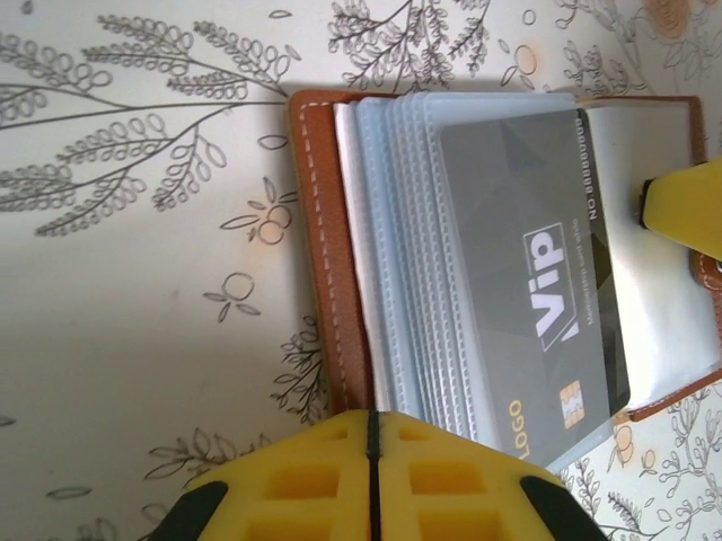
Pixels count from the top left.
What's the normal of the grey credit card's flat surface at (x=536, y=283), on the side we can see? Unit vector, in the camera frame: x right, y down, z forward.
[0.49, 0.01, -0.87]
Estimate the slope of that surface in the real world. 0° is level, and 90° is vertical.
2 degrees.
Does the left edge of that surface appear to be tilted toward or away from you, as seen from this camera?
Toward me.
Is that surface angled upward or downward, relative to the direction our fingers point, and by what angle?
Upward by 24 degrees.
